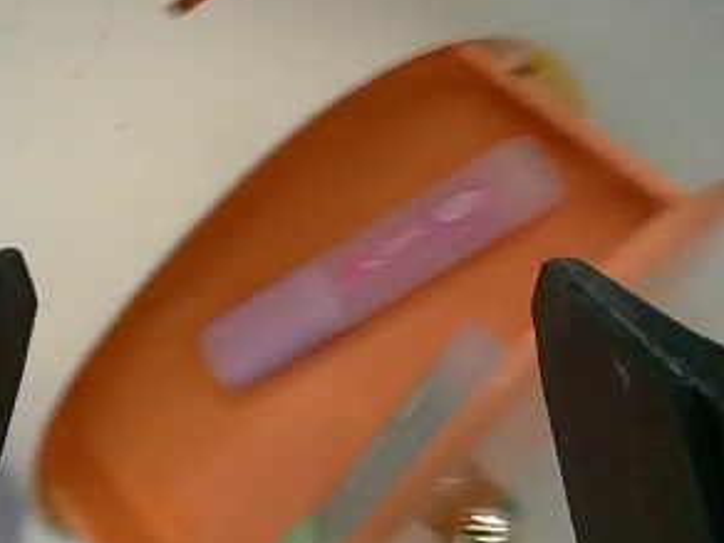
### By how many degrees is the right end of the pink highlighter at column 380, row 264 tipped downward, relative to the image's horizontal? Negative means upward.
-31

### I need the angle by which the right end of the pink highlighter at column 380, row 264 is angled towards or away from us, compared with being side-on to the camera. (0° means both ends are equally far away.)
towards us by 9 degrees

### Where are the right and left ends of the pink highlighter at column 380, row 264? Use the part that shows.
column 550, row 161 and column 209, row 365

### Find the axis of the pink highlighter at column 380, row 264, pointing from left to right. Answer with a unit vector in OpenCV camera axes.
(0.85, -0.51, -0.16)

